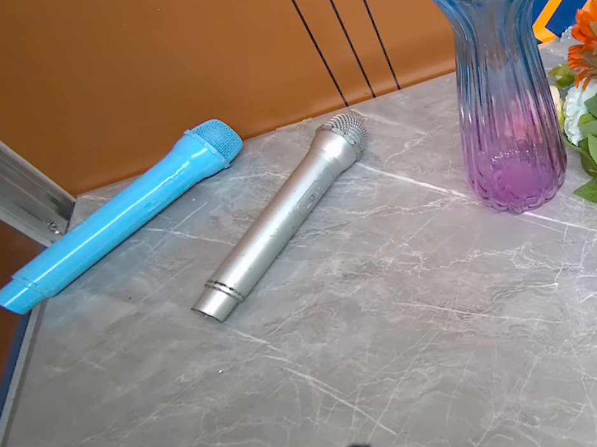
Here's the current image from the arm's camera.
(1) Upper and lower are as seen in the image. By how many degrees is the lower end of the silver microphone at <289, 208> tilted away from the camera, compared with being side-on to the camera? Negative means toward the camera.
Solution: -19
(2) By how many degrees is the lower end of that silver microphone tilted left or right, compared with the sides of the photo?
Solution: left by 37°
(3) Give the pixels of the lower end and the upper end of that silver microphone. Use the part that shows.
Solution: <208, 316> and <358, 115>
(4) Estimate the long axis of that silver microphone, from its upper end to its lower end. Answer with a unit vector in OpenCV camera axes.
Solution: [-0.51, 0.80, -0.30]
